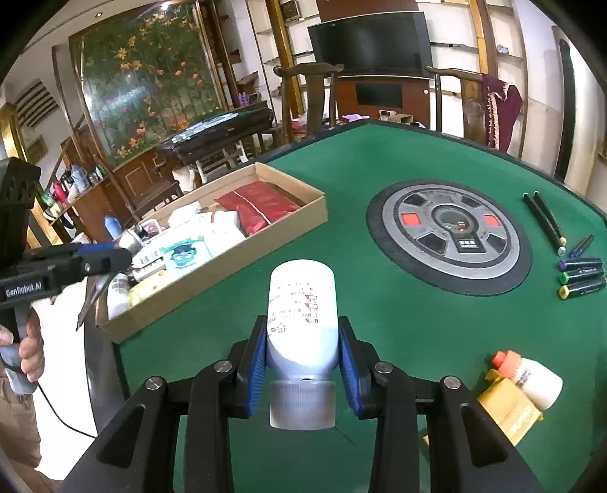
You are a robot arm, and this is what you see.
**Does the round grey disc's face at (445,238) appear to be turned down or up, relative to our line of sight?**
up

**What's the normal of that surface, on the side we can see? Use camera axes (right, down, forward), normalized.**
(-0.18, -0.74, -0.64)

